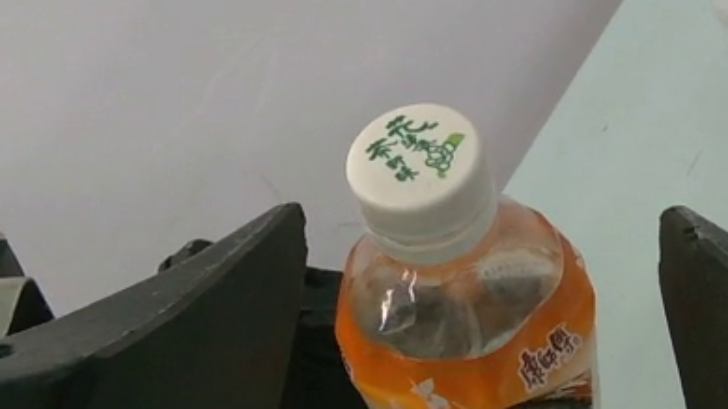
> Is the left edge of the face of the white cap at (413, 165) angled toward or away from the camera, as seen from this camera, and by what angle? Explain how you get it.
Normal (right, down, forward): [-0.33, -0.44, -0.83]
Result: 18° away
